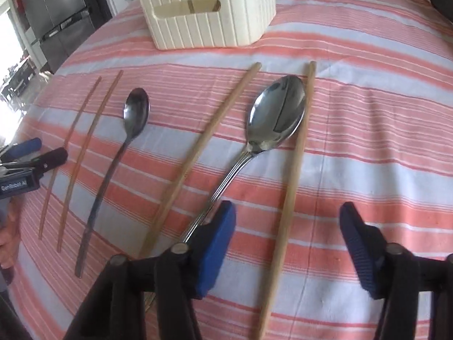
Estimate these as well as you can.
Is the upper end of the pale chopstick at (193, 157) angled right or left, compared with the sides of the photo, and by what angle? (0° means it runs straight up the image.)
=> right by 31°
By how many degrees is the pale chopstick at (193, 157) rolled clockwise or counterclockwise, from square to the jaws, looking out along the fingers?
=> clockwise by 28°
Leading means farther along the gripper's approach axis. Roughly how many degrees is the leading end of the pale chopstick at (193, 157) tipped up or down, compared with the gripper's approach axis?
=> up by 43°
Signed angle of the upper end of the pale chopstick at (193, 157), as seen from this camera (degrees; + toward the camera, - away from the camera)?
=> -21
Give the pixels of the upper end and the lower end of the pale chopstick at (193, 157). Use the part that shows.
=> (258, 61) and (140, 259)
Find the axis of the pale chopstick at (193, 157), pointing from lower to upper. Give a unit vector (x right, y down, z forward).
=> x=0.46, y=-0.84, z=0.30
